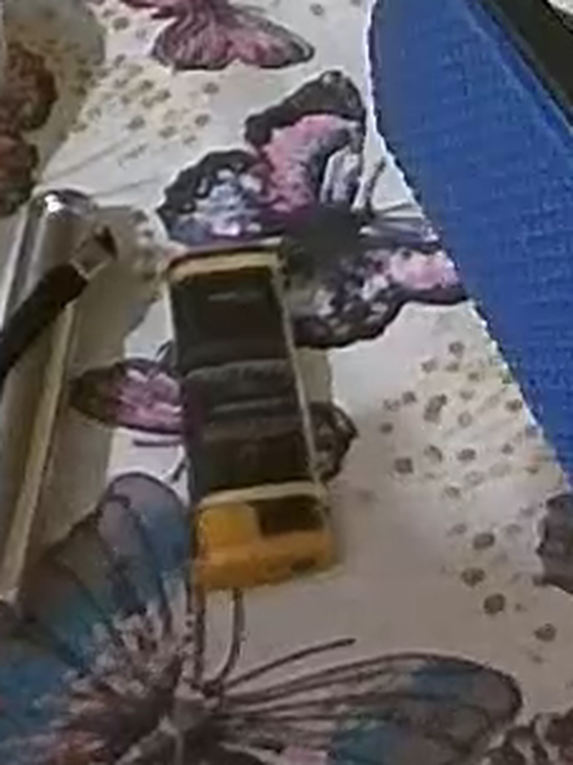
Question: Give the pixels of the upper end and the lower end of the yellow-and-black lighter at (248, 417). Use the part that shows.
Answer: (217, 247) and (276, 585)

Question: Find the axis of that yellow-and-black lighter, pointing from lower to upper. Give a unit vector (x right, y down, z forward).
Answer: [-0.18, -0.77, 0.62]

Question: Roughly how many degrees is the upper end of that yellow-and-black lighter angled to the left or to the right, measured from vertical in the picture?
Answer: to the left by 10 degrees

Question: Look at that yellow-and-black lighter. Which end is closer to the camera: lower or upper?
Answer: the lower end

